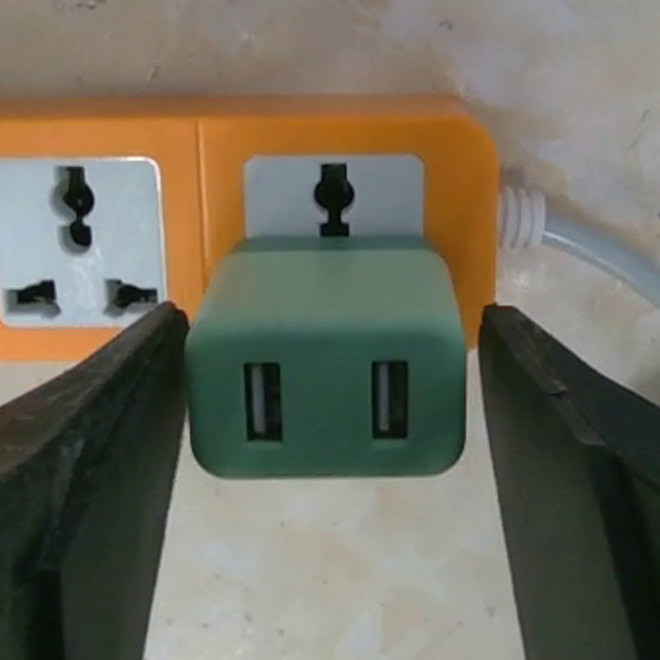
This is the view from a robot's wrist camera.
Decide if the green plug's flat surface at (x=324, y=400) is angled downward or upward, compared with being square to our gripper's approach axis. up
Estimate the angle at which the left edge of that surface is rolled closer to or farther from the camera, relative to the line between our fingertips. 0 deg
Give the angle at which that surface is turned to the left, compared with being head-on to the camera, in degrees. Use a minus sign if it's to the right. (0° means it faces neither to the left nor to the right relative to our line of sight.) 2
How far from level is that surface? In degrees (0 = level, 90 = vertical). 1 deg
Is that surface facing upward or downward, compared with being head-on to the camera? down
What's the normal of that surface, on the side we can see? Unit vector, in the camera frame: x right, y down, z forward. x=-0.03, y=0.34, z=-0.94
